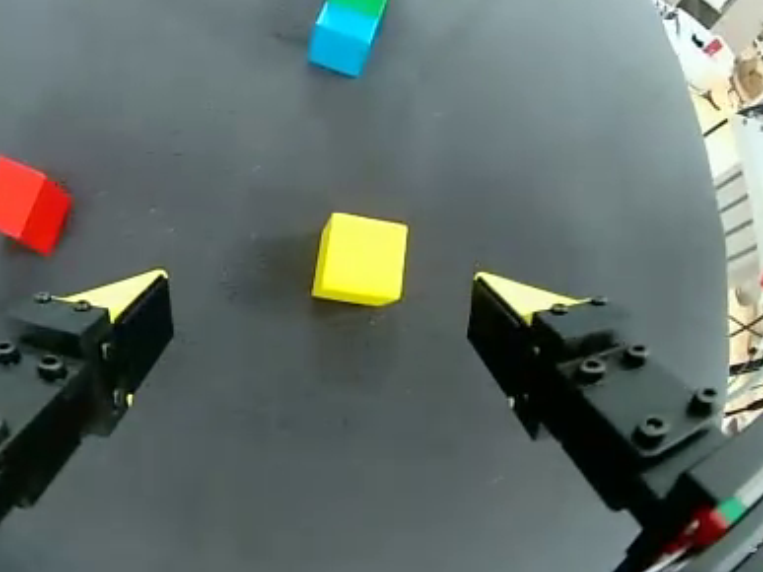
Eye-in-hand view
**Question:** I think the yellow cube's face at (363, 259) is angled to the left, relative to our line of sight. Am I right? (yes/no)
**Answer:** No.

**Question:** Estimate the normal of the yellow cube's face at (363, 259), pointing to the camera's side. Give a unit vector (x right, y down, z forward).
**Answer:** x=0.26, y=-0.05, z=-0.96

